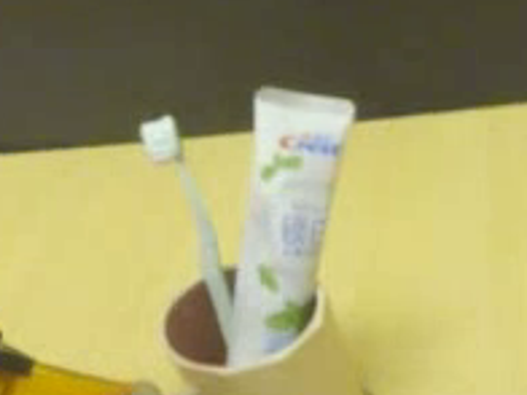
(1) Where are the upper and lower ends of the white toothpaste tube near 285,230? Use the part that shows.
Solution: 308,93 and 267,368
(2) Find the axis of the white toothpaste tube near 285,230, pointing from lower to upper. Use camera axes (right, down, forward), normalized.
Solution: (0.13, -0.93, -0.33)
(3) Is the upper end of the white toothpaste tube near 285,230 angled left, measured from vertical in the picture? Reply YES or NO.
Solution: NO
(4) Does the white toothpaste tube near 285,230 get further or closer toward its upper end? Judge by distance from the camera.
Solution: closer
